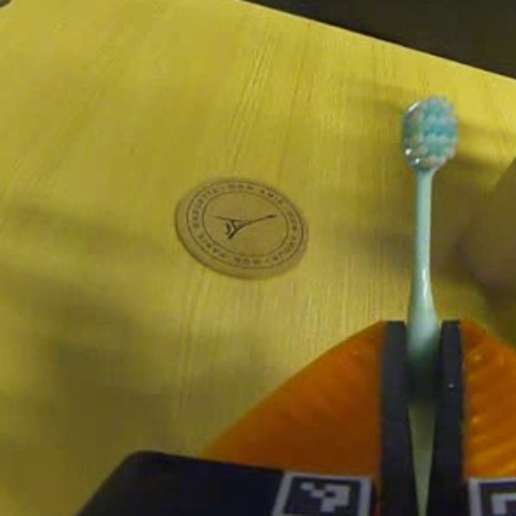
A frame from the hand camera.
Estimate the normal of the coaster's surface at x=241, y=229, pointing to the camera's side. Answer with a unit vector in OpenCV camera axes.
[0.21, -0.53, -0.82]
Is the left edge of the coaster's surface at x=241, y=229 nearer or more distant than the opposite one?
Nearer.
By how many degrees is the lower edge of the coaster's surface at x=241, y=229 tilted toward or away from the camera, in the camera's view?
36 degrees toward.
